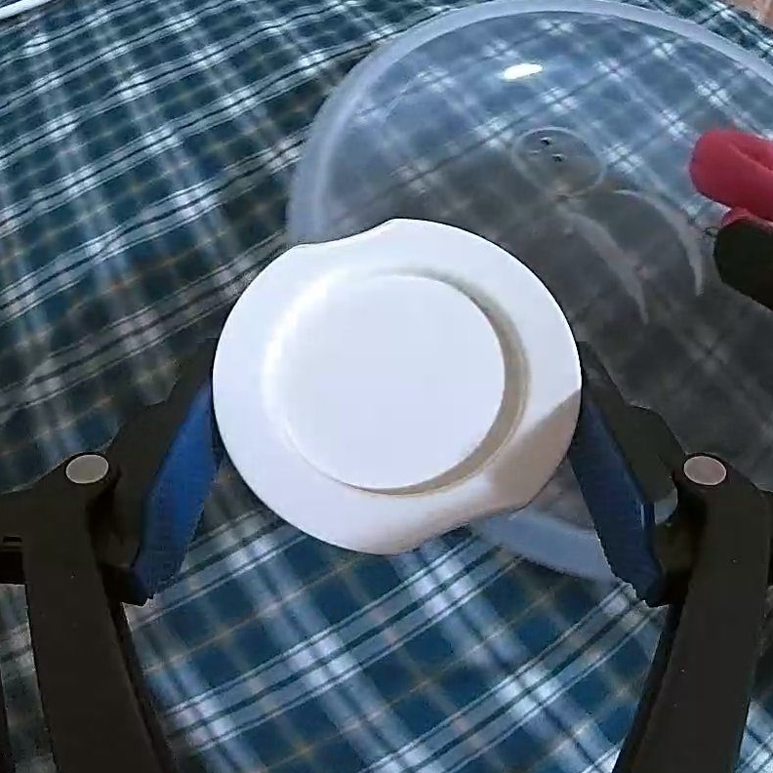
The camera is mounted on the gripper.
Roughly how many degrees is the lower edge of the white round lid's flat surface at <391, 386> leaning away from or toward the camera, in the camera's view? Toward by 16°.
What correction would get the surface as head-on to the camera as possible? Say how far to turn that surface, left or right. Turn it left by 1°.
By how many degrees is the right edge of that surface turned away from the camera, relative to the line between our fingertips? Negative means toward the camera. 0
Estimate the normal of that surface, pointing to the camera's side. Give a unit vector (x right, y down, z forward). [0.00, -0.28, -0.96]
